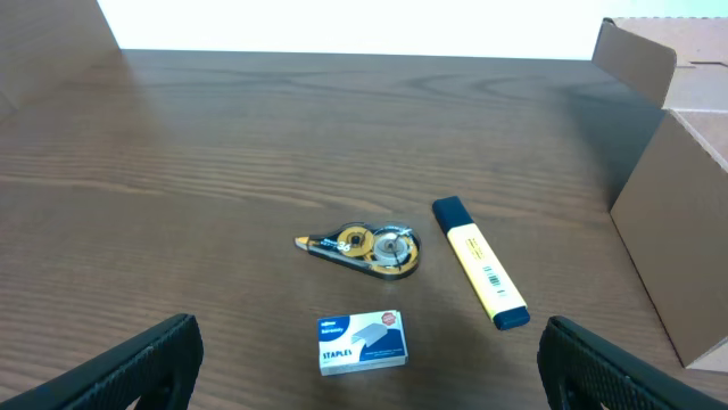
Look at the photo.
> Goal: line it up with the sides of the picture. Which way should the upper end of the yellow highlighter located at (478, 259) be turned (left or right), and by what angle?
Turn it 28 degrees right
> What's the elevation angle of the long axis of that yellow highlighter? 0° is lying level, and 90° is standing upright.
1 degree
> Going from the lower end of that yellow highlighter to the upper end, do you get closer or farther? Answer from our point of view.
Farther
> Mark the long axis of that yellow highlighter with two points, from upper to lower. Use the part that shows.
(443, 196) and (515, 328)
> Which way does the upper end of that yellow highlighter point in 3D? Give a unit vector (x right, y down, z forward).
[-0.21, -0.68, 0.70]
